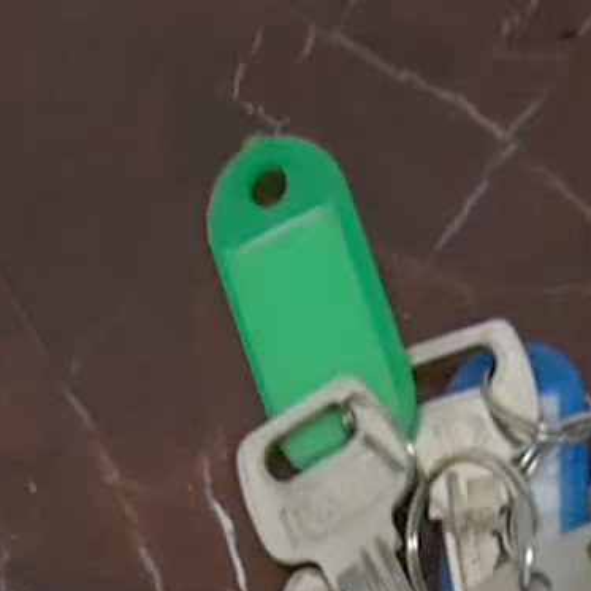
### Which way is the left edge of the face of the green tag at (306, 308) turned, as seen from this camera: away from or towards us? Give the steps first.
Normal (right, down, forward): [-0.27, -0.47, -0.84]
Result: away

